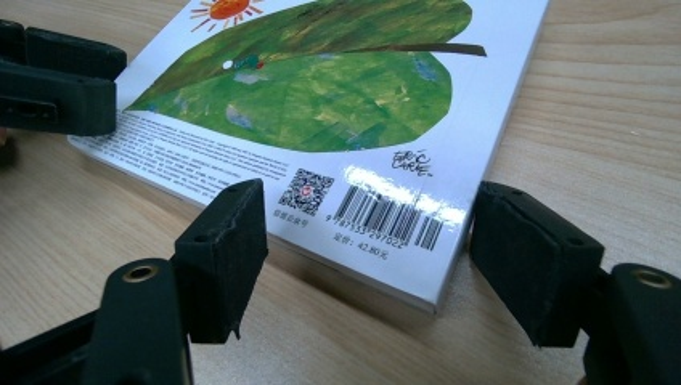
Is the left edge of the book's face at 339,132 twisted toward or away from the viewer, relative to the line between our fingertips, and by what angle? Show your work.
Normal (right, down, forward): (-0.23, -0.46, -0.86)
Line between the fingertips: (1.00, 0.01, 0.01)
Result: 14° away
